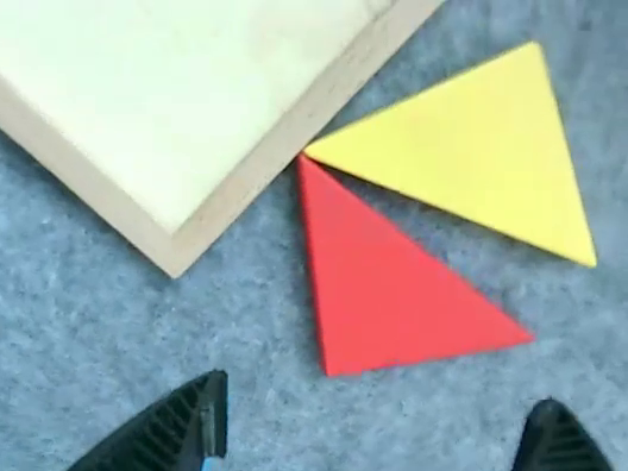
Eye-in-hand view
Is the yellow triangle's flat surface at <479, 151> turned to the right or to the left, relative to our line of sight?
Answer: right
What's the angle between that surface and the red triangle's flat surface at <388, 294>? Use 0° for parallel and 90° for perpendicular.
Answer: 2 deg
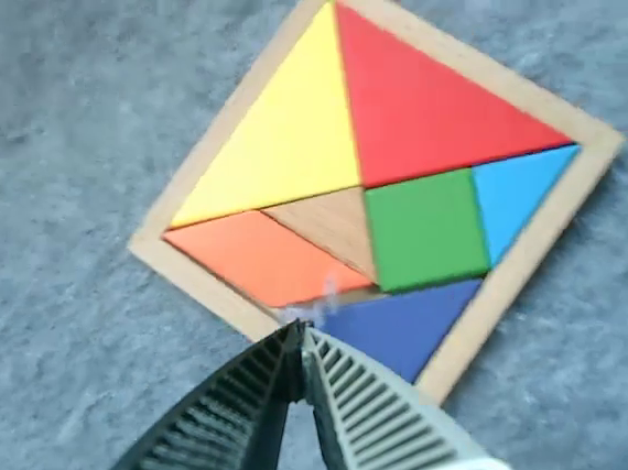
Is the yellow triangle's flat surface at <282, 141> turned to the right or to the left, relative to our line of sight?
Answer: left
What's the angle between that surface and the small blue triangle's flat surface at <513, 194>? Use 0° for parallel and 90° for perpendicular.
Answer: 2 deg
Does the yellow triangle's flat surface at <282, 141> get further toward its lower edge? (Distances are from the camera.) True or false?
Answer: false
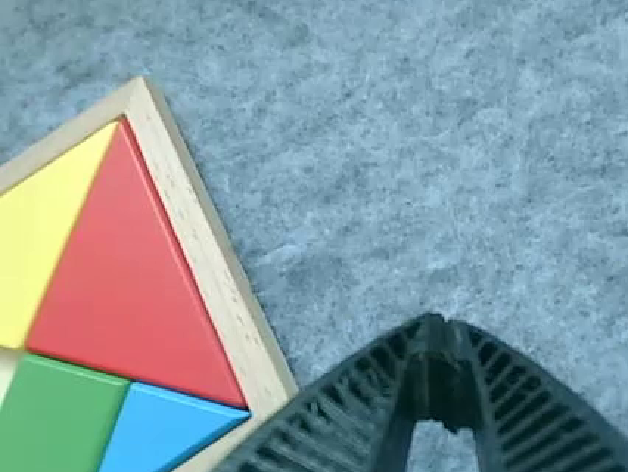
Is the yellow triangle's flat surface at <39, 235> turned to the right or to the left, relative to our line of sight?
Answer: left
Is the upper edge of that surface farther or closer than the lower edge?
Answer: farther
